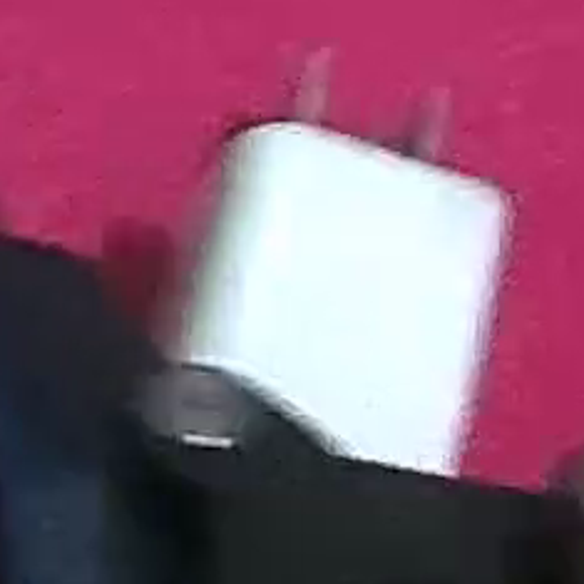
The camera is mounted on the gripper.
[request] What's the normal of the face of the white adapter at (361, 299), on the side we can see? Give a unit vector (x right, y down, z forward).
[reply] [0.34, -0.35, -0.87]
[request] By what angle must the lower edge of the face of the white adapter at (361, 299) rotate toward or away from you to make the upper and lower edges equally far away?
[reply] turn it away from me by 22°
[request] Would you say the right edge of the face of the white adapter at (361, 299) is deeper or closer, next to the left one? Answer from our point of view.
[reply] deeper
